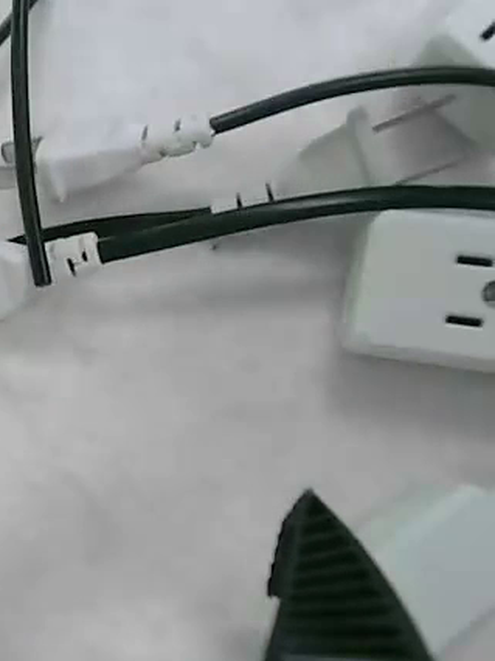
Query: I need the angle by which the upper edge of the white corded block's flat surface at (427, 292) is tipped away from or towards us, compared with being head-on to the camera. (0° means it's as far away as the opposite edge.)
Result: Away from us by 7 degrees.
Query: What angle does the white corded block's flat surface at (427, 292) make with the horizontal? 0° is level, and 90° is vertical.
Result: 2 degrees.
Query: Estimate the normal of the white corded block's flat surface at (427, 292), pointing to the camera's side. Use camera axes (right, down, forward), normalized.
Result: [0.04, -0.07, -1.00]
